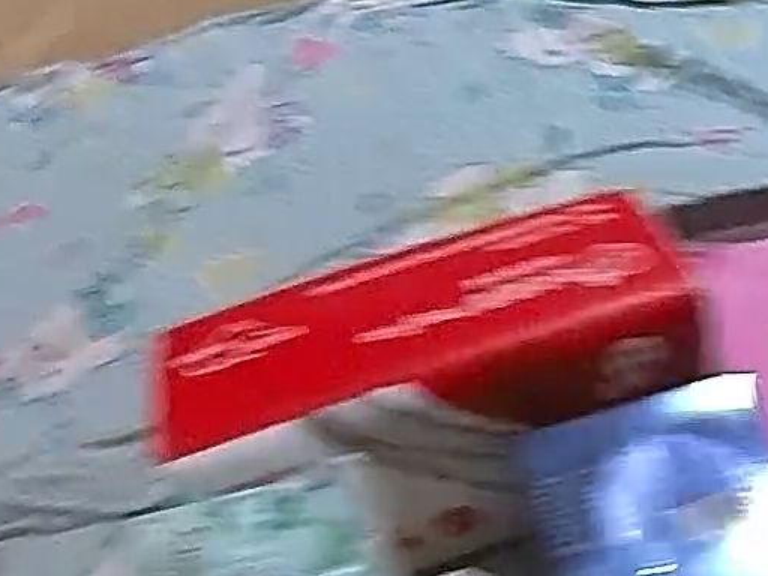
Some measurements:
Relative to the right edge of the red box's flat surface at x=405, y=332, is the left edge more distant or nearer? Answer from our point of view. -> More distant
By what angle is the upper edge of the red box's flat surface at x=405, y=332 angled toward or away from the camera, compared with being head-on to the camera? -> 46° away
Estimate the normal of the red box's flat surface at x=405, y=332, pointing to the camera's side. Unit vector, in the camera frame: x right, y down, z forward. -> x=-0.23, y=-0.74, z=-0.64
